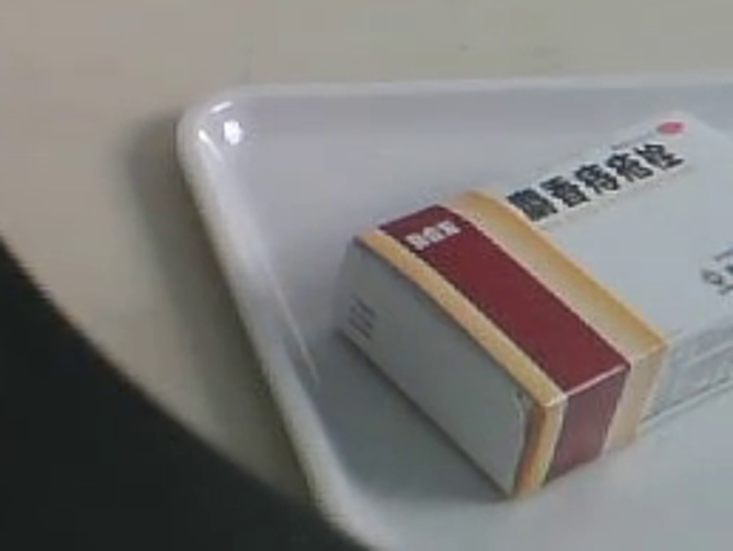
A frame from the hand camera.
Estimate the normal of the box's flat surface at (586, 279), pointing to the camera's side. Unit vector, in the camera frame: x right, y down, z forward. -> (0.20, -0.73, -0.65)
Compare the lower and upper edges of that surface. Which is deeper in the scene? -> Upper.
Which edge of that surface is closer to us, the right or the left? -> Left.
